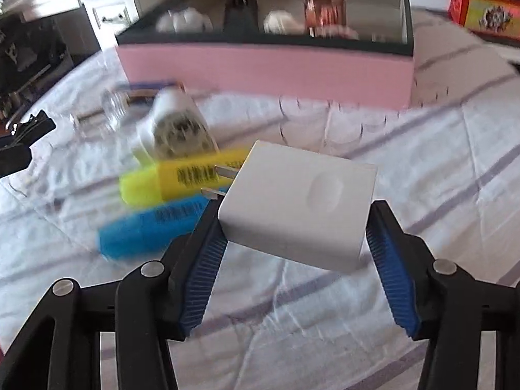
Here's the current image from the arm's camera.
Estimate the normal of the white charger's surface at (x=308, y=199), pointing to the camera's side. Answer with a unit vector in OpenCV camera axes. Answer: x=-0.11, y=-0.55, z=-0.83
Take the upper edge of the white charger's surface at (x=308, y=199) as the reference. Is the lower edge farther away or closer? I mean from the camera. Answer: closer
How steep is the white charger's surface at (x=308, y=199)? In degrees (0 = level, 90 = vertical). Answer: 4°
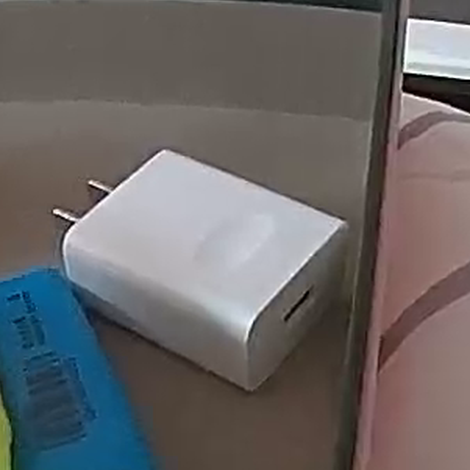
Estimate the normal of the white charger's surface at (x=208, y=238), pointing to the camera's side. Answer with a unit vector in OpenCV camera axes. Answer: x=-0.06, y=-0.70, z=-0.71
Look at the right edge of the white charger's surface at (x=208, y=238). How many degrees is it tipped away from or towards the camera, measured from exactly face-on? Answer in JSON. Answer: {"direction": "towards", "degrees": 6}
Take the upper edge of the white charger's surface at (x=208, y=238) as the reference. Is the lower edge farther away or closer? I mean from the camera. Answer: closer
